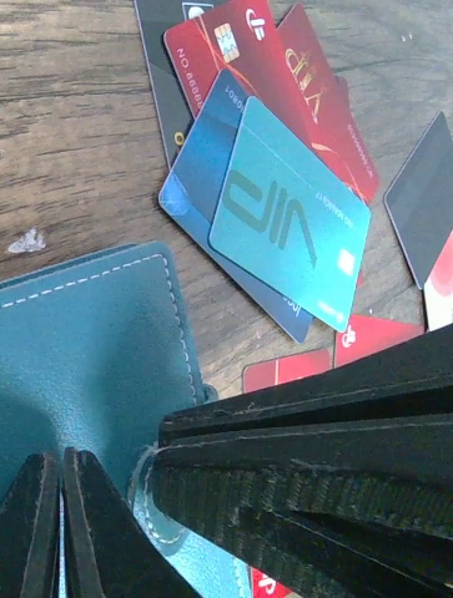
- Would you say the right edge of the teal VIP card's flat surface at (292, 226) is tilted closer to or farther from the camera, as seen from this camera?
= farther
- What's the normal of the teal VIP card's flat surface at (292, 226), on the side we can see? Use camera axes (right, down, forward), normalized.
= (0.78, 0.00, -0.63)
